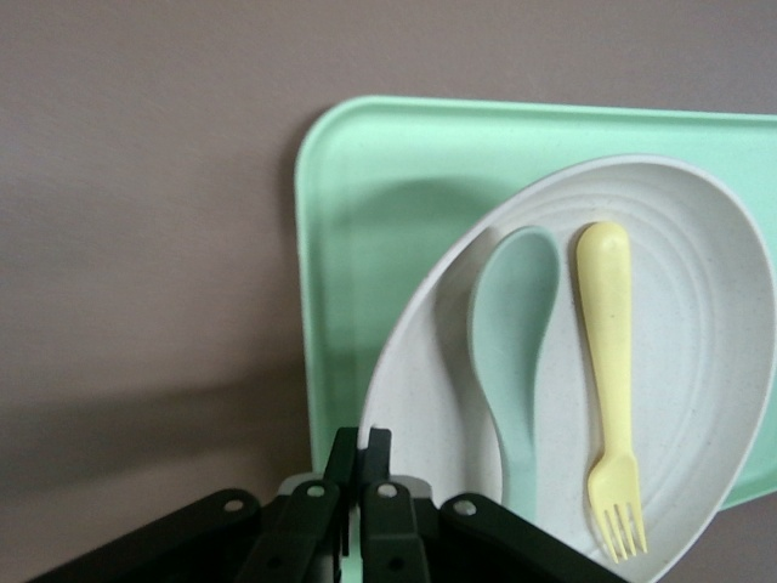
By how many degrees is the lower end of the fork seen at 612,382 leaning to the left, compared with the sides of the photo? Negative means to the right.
-4
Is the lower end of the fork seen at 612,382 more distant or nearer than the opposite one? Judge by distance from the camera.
more distant
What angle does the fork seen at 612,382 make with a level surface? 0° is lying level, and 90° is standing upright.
1 degree
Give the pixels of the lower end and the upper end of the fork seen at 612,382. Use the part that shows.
623,562 and 601,222
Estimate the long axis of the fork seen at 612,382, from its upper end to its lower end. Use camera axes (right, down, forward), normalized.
x=0.19, y=0.95, z=0.25
